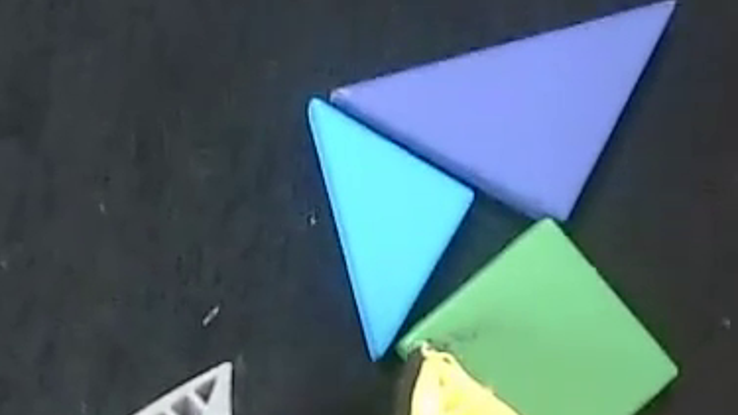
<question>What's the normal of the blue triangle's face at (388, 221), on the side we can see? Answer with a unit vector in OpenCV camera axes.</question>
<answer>[0.06, -0.19, -0.98]</answer>
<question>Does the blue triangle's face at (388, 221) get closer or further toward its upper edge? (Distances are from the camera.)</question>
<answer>Further.</answer>
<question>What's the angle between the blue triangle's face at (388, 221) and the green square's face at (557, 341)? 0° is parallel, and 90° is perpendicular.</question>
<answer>3°.</answer>
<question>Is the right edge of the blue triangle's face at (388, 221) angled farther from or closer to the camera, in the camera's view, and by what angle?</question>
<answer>5° farther from the camera.</answer>
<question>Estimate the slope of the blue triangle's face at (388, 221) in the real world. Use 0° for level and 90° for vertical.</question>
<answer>3°.</answer>
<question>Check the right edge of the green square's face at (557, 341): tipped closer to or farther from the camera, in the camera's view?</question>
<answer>Farther from the camera.</answer>
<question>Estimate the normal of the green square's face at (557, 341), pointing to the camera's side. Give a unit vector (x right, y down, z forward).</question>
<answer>[0.11, -0.21, -0.97]</answer>
